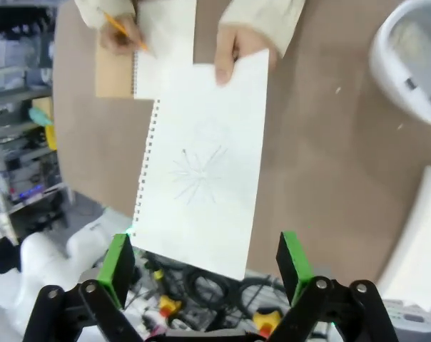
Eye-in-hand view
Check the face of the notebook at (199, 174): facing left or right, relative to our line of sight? Left.
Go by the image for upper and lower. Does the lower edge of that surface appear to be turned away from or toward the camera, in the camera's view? Toward.
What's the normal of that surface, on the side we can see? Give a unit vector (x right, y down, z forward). x=-0.41, y=-0.22, z=-0.89
